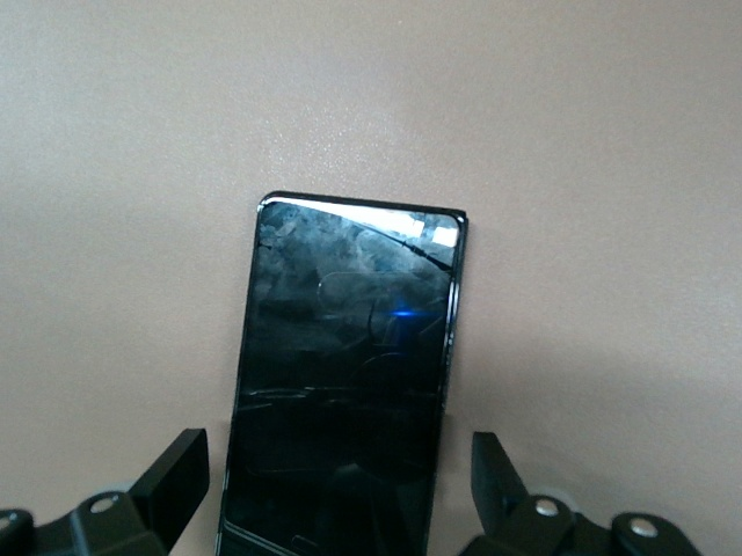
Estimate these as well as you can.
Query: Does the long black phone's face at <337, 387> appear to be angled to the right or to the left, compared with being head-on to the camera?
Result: left
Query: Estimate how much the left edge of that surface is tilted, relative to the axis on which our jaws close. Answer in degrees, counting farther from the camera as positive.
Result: 6
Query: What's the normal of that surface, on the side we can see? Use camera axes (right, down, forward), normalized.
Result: (-0.10, -0.01, -1.00)
